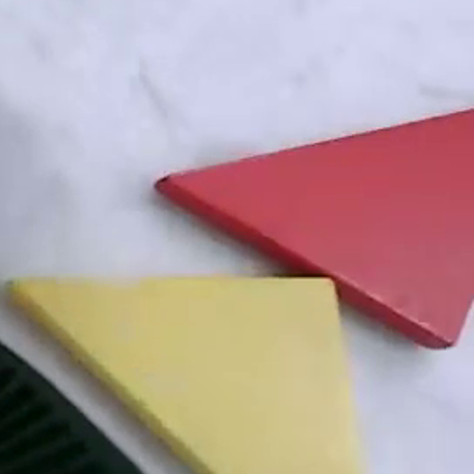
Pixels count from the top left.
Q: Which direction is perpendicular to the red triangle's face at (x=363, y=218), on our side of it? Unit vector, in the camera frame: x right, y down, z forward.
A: [0.38, -0.22, -0.90]
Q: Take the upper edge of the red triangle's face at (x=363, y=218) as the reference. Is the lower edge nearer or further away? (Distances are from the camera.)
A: nearer
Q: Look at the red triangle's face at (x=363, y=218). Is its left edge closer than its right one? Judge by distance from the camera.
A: yes
